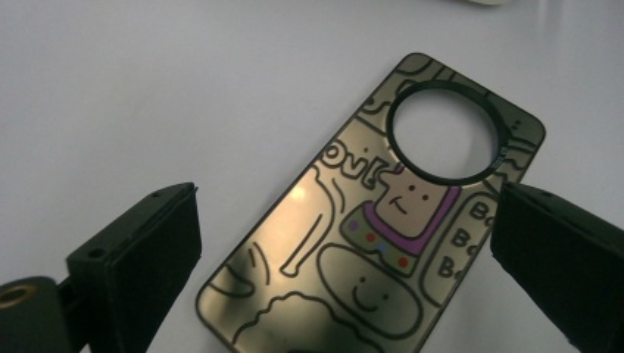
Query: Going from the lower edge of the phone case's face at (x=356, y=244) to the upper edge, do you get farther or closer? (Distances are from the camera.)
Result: Farther
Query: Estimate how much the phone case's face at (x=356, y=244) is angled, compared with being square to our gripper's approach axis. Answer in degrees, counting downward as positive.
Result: -39
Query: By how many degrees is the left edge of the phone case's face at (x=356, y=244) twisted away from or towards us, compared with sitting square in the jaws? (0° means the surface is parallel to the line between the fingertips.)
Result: 1° towards
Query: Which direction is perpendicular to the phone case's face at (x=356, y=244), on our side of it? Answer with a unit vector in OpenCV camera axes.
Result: x=0.02, y=-0.35, z=-0.94
